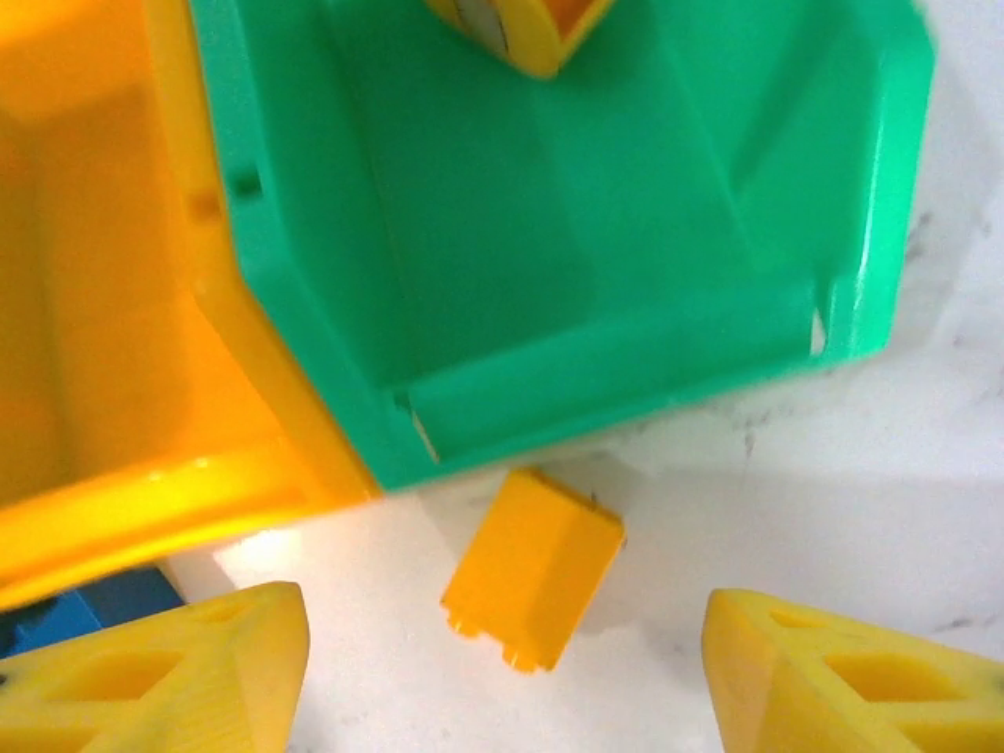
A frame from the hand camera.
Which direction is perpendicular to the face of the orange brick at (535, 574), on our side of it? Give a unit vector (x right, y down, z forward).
(-0.16, -0.08, -0.98)
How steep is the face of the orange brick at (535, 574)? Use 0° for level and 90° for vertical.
1°.
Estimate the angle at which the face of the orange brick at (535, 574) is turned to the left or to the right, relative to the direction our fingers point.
Left by 10°.
